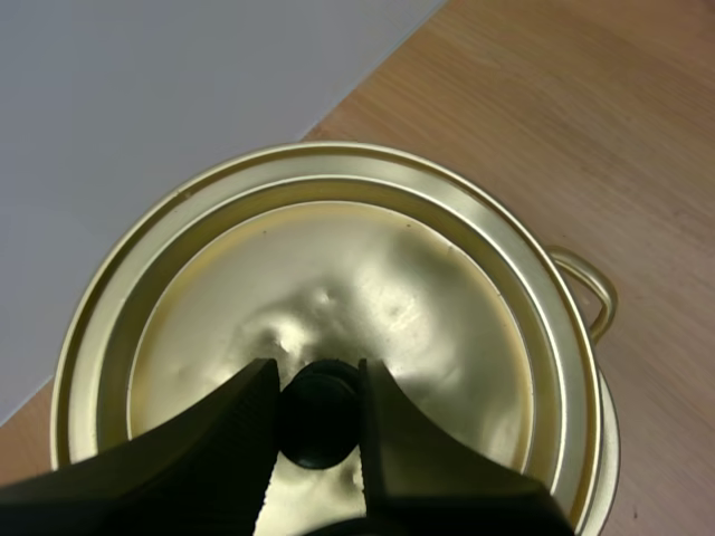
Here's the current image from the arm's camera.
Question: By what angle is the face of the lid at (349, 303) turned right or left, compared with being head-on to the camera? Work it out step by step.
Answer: Normal (right, down, forward): [-0.02, -0.09, -1.00]
Result: Left by 2 degrees

